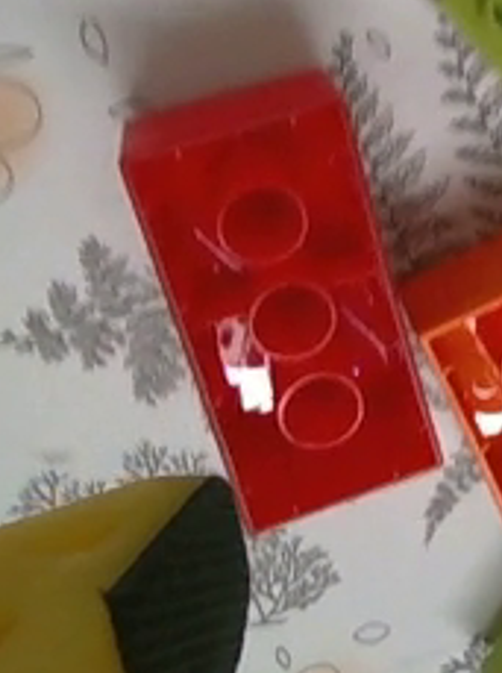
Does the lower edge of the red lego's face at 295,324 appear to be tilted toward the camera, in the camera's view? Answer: no
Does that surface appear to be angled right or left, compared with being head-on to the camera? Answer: right
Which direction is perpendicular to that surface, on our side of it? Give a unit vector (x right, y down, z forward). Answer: [0.12, 0.44, -0.89]
